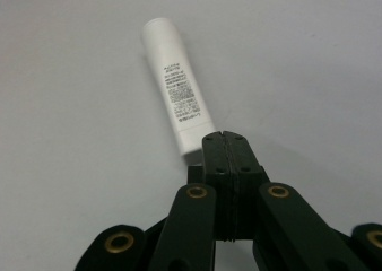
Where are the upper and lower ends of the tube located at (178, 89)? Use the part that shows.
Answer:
(154, 18) and (200, 152)
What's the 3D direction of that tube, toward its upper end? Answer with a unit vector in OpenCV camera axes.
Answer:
x=-0.28, y=-0.84, z=0.47
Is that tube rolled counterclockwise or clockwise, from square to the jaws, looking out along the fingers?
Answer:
CCW
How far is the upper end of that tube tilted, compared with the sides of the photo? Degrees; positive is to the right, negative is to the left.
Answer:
-19
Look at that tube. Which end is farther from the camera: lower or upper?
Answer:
upper
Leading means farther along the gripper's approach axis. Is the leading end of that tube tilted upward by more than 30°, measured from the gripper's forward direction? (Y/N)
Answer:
Y
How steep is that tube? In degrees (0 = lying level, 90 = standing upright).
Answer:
0°
